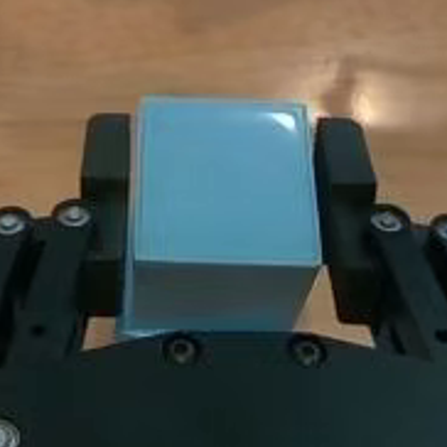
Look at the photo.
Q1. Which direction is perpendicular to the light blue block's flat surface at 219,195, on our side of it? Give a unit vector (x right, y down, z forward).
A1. x=0.07, y=-0.49, z=-0.87

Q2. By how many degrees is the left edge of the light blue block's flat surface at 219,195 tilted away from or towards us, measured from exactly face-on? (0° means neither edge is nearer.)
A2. 5° towards us

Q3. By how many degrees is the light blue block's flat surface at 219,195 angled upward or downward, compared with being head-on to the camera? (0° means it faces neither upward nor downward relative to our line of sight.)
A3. 31° upward

